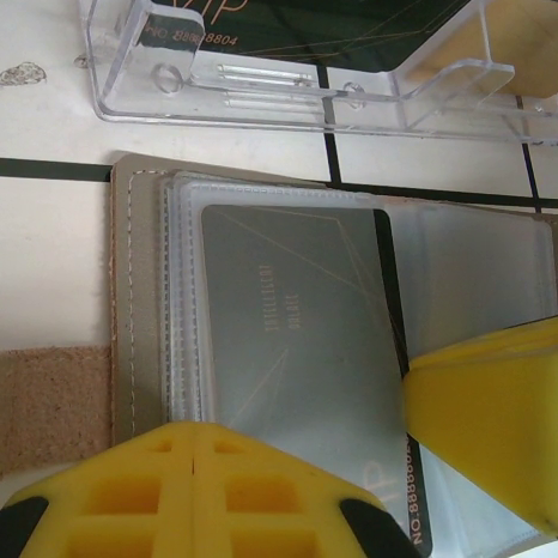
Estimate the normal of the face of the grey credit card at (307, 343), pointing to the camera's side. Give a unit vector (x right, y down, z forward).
x=0.54, y=-0.16, z=-0.83
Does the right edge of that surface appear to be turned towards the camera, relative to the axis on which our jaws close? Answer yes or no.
No.
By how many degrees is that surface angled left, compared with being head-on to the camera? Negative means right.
-36
